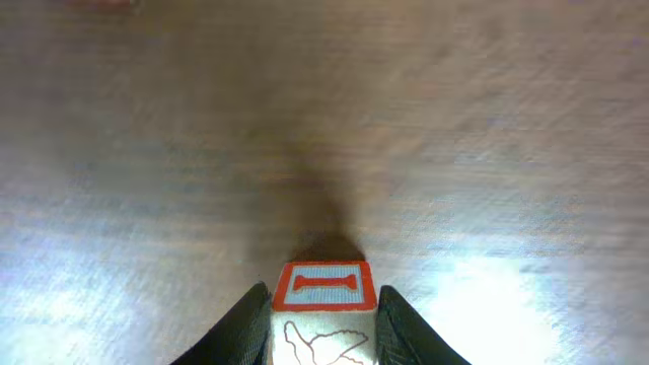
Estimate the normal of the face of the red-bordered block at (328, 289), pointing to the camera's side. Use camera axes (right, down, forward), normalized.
(-0.01, -0.97, -0.24)
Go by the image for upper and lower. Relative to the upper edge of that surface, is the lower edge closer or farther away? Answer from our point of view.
Closer.
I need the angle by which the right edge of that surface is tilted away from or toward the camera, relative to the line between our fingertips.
1° toward.
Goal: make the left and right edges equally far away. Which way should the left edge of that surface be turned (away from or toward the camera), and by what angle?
0°.
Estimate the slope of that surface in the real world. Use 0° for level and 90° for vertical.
89°.
